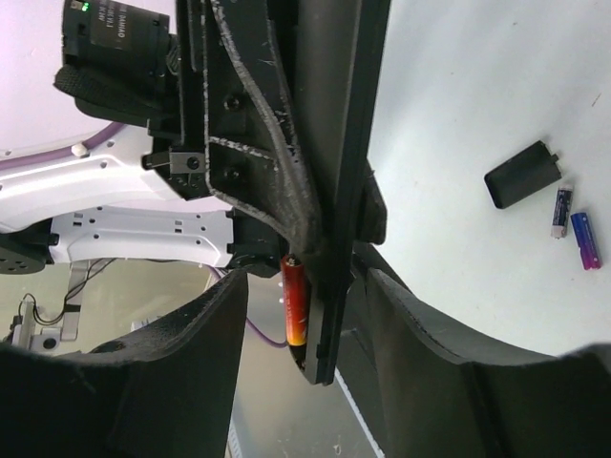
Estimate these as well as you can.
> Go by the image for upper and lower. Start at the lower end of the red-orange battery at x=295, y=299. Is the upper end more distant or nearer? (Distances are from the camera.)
nearer
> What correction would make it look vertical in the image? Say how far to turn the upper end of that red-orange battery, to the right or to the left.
turn it right by 3 degrees
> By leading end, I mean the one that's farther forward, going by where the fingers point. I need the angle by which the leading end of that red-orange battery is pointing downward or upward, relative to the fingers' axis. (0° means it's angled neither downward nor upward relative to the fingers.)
up by 68 degrees
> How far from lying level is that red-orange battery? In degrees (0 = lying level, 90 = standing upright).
22 degrees
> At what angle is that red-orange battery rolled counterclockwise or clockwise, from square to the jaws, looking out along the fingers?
CCW by 1 degree
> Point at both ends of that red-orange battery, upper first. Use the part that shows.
x=293, y=254 and x=297, y=346
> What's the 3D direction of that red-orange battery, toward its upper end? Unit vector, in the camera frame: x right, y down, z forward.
(-0.03, -0.88, -0.47)
